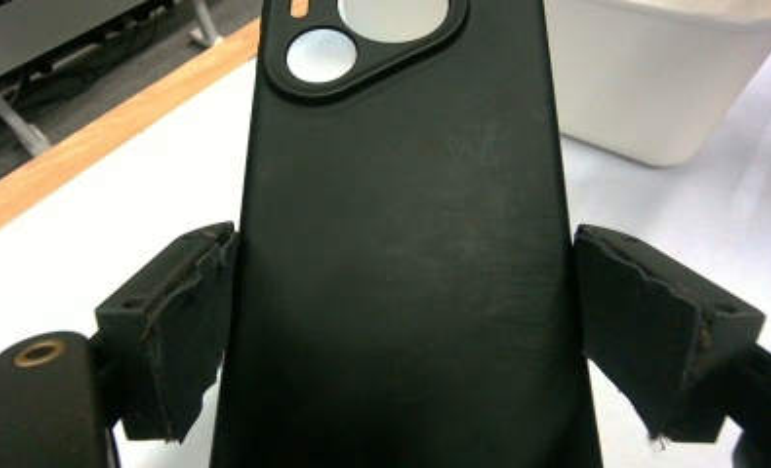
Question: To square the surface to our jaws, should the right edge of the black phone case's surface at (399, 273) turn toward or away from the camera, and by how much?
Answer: Turn it toward the camera by 1 deg

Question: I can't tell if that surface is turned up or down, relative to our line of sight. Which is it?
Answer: Up

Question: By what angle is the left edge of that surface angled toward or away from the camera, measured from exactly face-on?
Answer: Toward the camera by 6 deg

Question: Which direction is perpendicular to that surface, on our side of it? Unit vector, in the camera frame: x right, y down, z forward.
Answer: x=0.08, y=-0.28, z=-0.96

